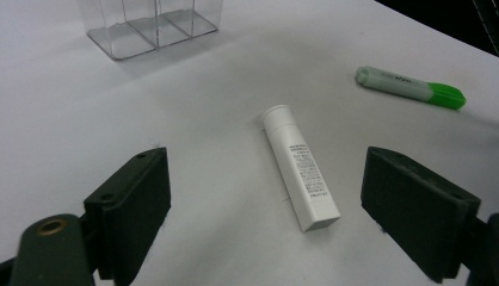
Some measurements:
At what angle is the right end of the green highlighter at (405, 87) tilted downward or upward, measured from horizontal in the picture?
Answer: 13° down
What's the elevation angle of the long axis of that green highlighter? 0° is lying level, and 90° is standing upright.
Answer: 1°
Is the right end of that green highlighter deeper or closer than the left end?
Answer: deeper
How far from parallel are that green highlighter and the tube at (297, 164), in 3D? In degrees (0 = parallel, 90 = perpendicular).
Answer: 66°
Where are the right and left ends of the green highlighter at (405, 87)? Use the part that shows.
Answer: (466, 102) and (355, 75)
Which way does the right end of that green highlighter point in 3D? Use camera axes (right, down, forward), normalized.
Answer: x=0.98, y=0.21, z=0.08
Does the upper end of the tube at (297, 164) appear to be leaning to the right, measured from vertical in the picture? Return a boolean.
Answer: false
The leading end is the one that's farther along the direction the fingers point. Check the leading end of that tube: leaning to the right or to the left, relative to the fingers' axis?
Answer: left
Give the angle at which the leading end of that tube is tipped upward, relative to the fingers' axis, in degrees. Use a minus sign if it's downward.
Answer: 38
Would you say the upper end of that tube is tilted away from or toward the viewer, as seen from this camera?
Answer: away
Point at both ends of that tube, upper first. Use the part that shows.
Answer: (271, 107) and (325, 226)
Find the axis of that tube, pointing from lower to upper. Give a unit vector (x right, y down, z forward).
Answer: x=-0.29, y=-0.79, z=0.53
